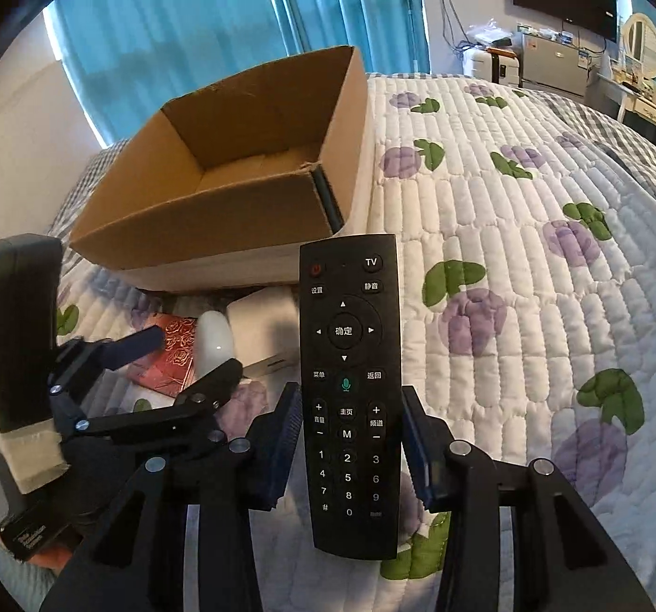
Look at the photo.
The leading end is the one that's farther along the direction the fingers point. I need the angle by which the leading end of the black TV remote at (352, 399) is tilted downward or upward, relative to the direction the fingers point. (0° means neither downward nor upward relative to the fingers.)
Up by 69 deg
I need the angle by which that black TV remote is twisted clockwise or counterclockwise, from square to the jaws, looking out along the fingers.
CCW by 2 deg
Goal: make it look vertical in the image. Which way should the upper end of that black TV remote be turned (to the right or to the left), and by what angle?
Turn it right by 2 deg
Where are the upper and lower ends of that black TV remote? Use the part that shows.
(348, 235) and (357, 560)
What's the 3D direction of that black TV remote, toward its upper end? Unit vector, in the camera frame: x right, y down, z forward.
[-0.02, -0.99, 0.15]
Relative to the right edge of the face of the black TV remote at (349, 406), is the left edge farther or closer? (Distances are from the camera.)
Farther
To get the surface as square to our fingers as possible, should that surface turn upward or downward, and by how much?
Turn it down by 21 deg
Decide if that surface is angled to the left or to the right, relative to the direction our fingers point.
Left
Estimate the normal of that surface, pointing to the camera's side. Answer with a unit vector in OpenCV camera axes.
[-0.30, -0.13, -0.94]
